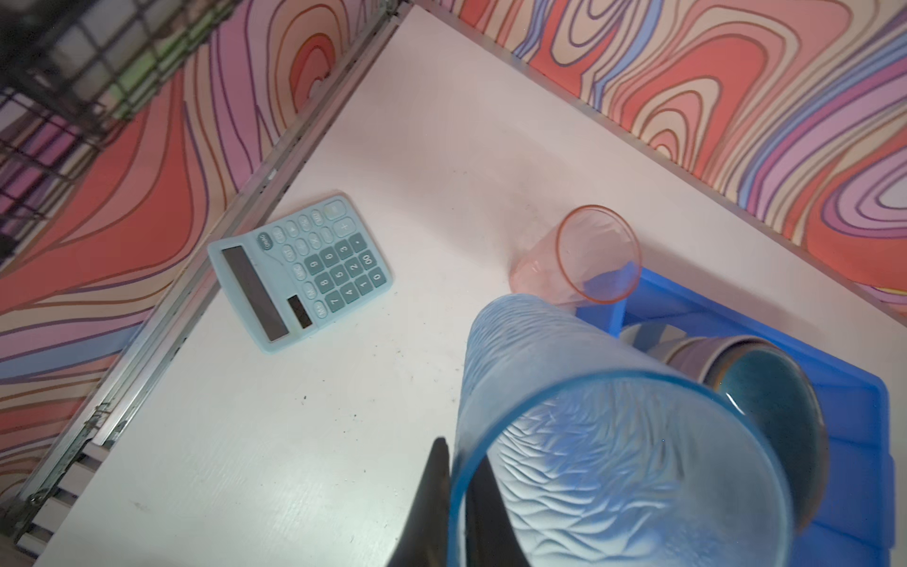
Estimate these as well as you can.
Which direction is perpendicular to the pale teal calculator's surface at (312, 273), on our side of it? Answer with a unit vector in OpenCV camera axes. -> [0.32, -0.24, -0.92]
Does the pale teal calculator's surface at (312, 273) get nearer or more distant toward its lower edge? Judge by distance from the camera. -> nearer
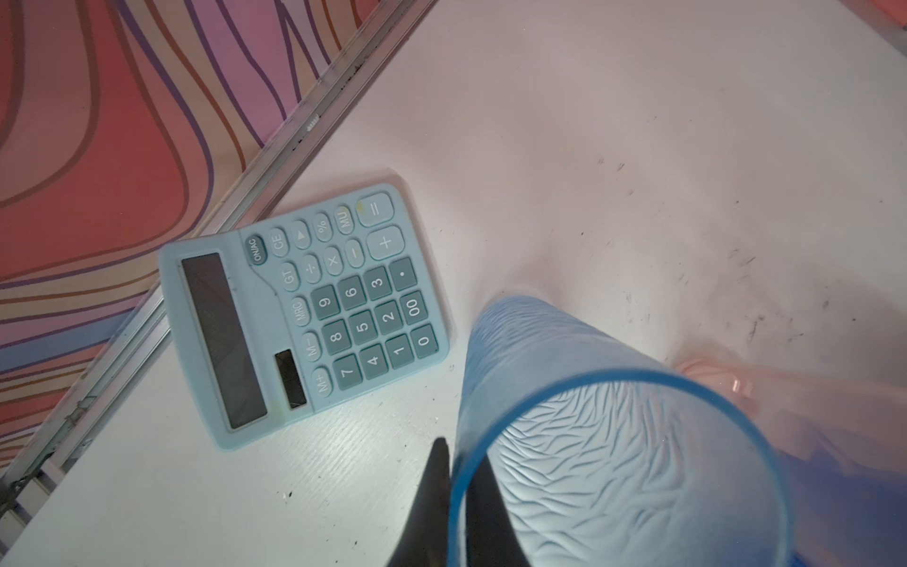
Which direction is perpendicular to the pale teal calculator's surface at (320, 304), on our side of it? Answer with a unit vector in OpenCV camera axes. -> [0.11, -0.05, -0.99]
